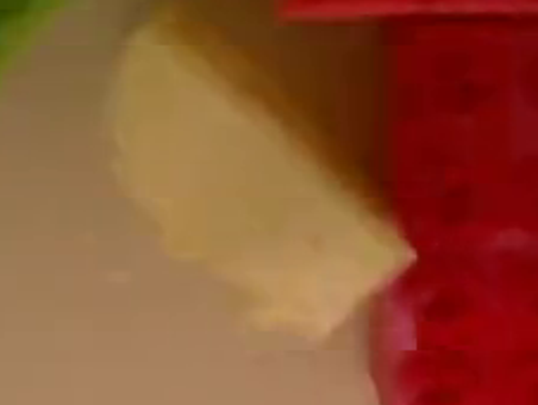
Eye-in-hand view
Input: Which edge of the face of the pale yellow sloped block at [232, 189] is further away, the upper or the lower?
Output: lower
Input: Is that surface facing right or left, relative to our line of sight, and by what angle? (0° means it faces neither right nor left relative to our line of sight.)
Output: 2° right
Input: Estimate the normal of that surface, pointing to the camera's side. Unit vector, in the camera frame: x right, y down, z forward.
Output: [0.06, 0.33, -0.94]
